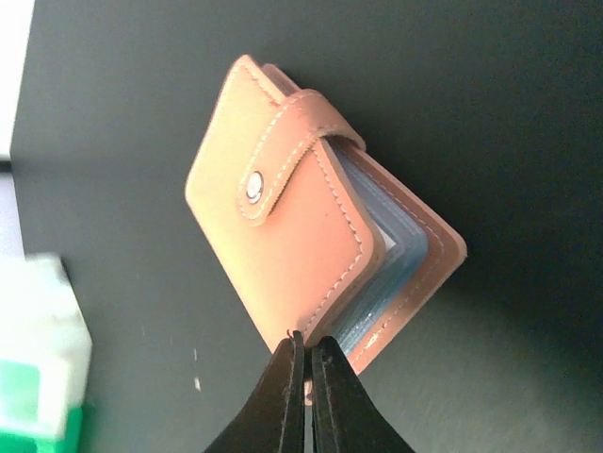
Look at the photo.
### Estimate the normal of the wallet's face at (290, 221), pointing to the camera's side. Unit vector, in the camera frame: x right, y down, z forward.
[-0.77, -0.02, -0.64]

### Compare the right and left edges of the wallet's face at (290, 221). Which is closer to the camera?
Right.

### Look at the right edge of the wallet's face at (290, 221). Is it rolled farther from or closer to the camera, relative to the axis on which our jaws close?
Closer.

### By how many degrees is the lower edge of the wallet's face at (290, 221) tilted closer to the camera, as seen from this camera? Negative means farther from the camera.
3

